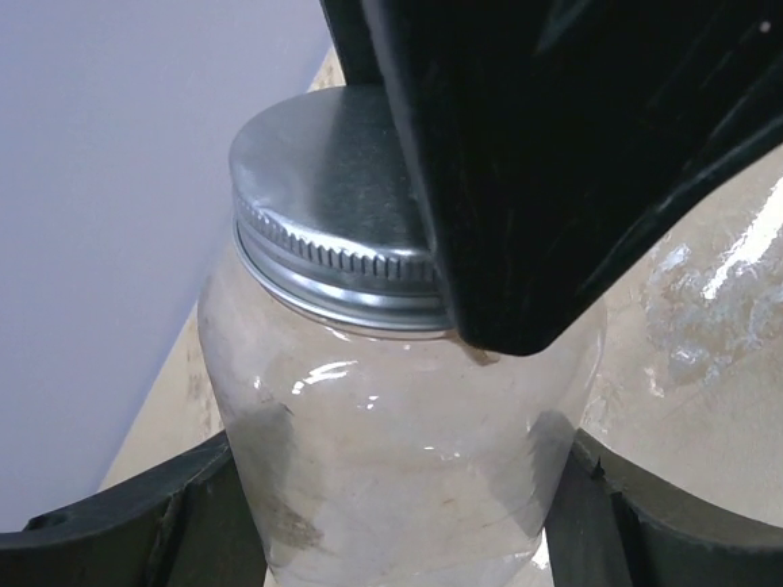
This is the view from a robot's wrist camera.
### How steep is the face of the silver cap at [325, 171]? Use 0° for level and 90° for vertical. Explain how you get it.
Normal (right, down, forward): x=0.00, y=-0.77, z=-0.64
Up: x=-0.54, y=-0.19, z=-0.82
Result: 48 degrees

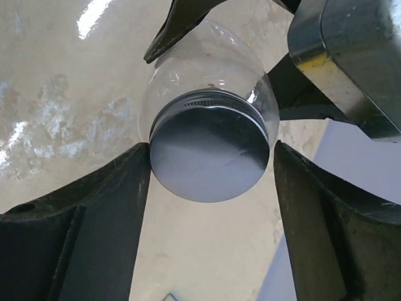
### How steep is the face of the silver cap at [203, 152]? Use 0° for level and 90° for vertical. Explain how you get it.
Normal (right, down, forward): x=0.01, y=0.59, z=-0.81
Up: x=0.58, y=0.19, z=-0.79
Result: 41 degrees

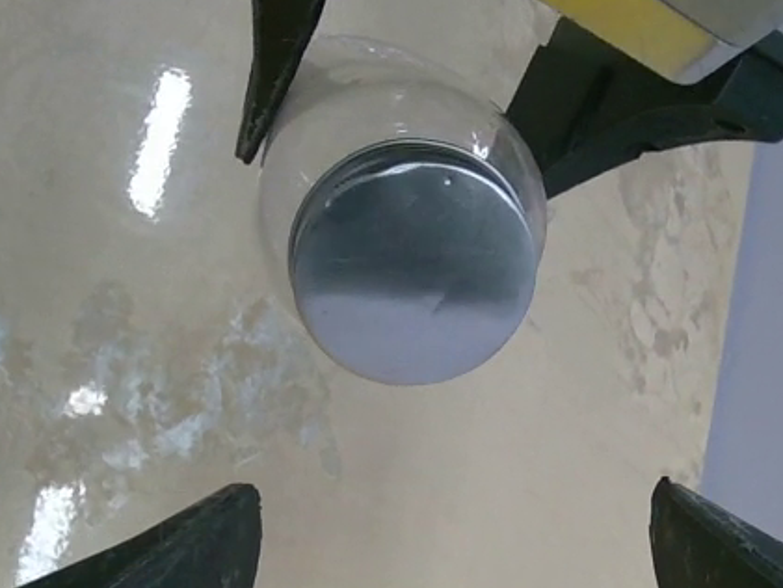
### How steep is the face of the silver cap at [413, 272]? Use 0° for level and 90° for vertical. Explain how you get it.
Normal (right, down, forward): x=0.13, y=0.44, z=-0.89
Up: x=0.51, y=-0.11, z=-0.85
Result: 39 degrees

